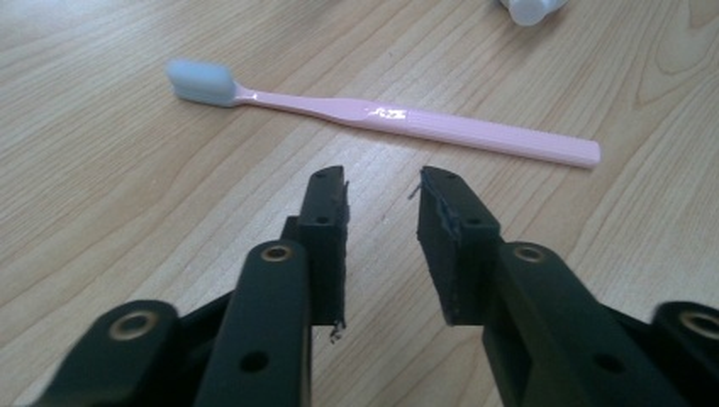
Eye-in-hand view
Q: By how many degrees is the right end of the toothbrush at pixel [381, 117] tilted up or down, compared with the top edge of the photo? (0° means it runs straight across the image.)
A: down by 10°
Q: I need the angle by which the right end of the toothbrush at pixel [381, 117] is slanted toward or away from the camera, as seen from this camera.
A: away from the camera by 2°
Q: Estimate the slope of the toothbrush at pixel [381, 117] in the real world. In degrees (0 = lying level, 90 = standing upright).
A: 0°
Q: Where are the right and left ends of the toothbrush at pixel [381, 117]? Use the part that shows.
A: [600, 156] and [166, 81]
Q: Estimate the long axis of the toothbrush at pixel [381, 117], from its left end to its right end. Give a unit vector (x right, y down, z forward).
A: (0.99, 0.17, 0.00)
